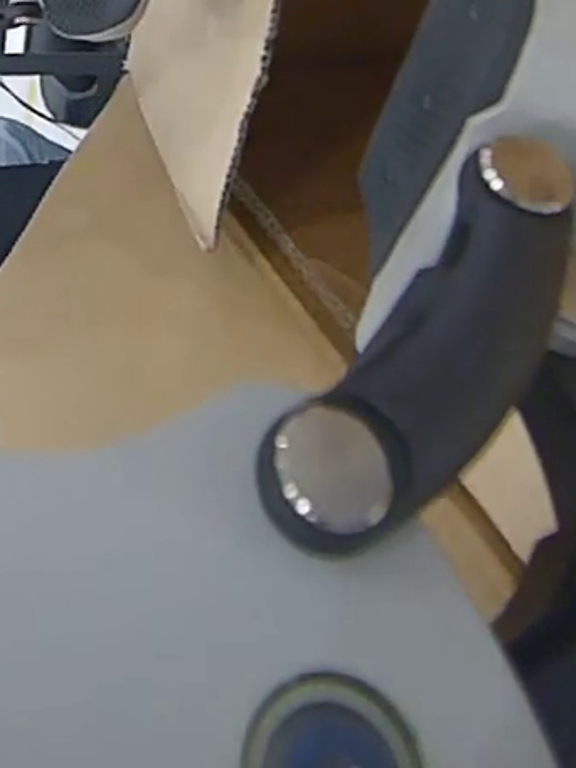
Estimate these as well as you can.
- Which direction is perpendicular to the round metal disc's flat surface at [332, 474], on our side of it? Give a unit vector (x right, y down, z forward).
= (0.18, -0.34, -0.92)
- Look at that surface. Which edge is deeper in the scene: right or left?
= the right edge
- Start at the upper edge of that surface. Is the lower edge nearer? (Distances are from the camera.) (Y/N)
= Y
